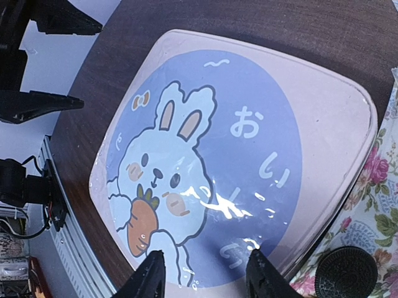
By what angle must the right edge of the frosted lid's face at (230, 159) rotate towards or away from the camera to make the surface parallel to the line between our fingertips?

turn it away from the camera by 34°

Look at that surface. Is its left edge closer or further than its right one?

further

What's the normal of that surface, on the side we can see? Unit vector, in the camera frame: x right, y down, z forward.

(-0.58, -0.19, -0.79)

